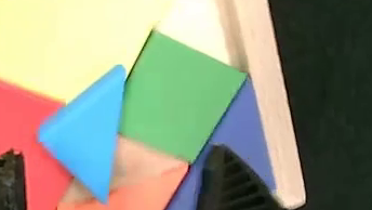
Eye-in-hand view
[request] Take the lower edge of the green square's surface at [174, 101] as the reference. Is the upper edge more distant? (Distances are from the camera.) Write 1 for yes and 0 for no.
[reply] 0
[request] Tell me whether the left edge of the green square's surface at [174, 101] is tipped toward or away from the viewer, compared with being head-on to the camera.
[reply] toward the viewer
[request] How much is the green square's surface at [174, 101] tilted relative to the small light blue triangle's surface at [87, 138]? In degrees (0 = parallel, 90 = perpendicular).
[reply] 1 deg
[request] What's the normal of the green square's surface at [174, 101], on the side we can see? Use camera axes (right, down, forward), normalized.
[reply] x=0.36, y=0.32, z=-0.88
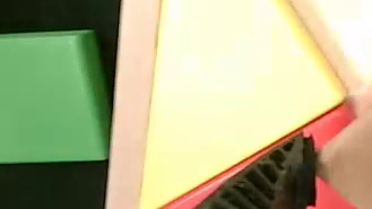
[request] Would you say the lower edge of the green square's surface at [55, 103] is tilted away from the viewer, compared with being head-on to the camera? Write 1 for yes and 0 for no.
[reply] 1
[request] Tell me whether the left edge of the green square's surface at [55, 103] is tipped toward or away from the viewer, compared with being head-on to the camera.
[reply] away from the viewer
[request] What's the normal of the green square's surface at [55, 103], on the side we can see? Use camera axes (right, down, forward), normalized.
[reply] x=-0.33, y=0.32, z=-0.89
